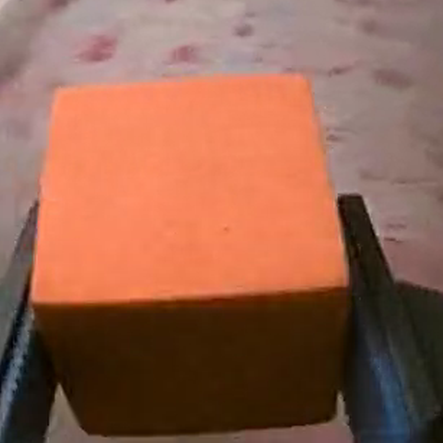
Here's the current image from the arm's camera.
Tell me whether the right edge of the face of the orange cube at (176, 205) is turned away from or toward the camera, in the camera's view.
toward the camera

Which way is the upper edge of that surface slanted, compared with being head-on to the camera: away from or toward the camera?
away from the camera

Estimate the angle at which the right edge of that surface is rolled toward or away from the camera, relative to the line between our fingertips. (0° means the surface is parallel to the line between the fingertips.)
toward the camera by 6 degrees

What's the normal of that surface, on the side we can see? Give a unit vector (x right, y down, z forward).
x=-0.09, y=-0.61, z=-0.79

